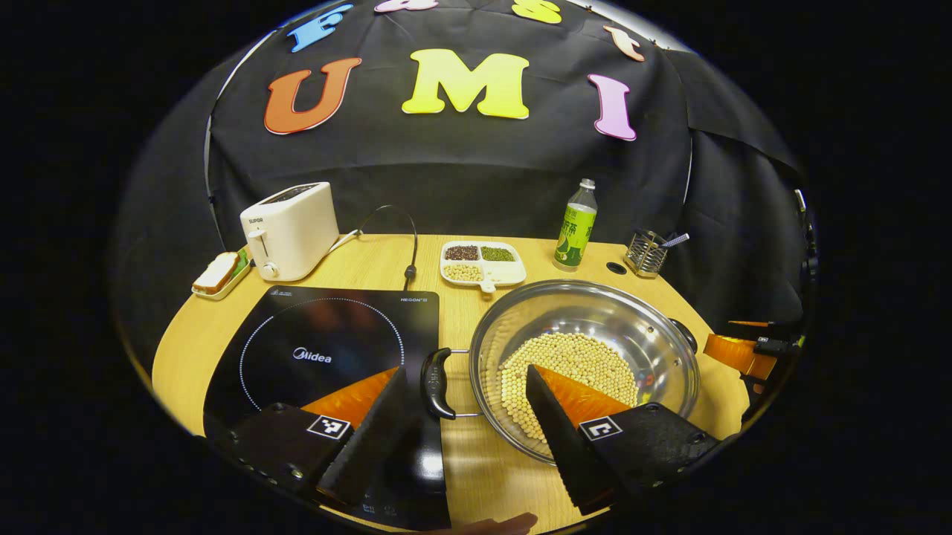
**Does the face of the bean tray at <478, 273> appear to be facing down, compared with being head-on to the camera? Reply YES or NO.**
NO

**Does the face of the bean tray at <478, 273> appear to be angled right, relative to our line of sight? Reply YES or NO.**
YES

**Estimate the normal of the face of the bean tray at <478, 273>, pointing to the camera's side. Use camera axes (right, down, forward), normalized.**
[0.09, -0.83, -0.56]

